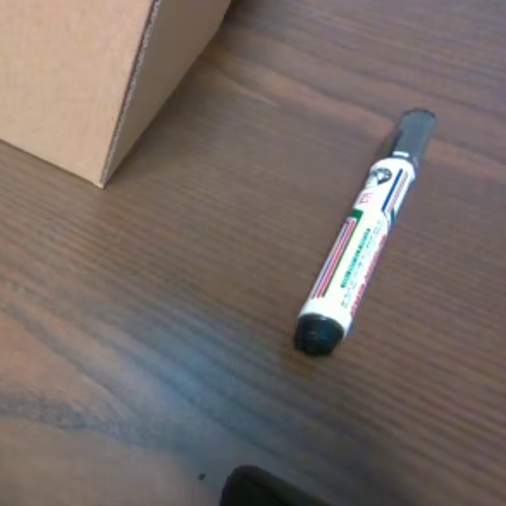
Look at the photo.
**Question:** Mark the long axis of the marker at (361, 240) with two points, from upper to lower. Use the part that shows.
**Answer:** (425, 110) and (306, 353)

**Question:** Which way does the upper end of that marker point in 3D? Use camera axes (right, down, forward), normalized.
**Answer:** x=0.33, y=-0.63, z=0.70

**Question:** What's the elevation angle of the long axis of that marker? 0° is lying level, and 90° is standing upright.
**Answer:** 2°.

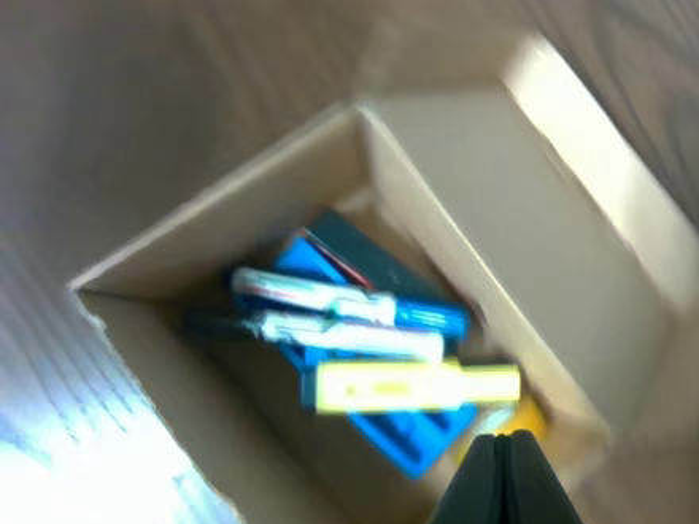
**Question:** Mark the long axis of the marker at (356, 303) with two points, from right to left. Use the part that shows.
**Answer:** (468, 326) and (232, 278)

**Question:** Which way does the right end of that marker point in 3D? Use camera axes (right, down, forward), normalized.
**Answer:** x=0.94, y=0.19, z=-0.29

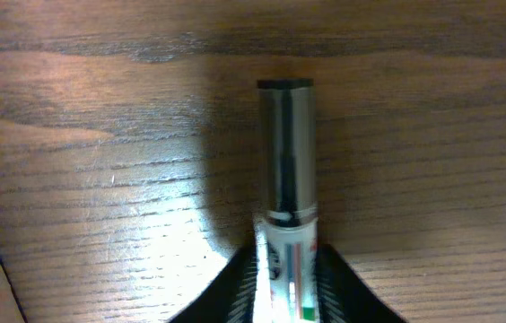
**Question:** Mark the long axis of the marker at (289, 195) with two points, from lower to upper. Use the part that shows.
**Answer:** (294, 322) and (285, 79)

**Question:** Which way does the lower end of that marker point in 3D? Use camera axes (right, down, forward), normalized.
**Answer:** x=0.06, y=0.98, z=0.20

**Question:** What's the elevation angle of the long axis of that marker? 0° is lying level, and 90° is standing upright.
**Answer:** 5°.

